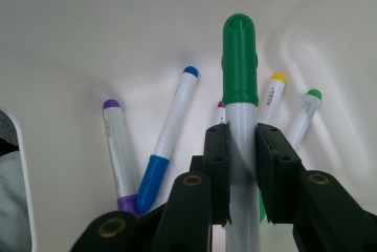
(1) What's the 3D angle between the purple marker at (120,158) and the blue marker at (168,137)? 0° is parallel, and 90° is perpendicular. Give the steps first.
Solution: Ends: upper (110,100); lower (131,219)
Axis, lower to upper (right, down, forward): [-0.22, -0.95, 0.24]
Other ends: upper (194,67); lower (139,212)
Other axis, lower to upper: [0.33, -0.92, 0.21]
Result: 32°
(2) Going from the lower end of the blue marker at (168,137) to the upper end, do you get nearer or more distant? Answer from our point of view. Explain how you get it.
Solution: Ends: upper (194,67); lower (139,212)
Axis, lower to upper (right, down, forward): [0.33, -0.92, 0.21]
Result: more distant
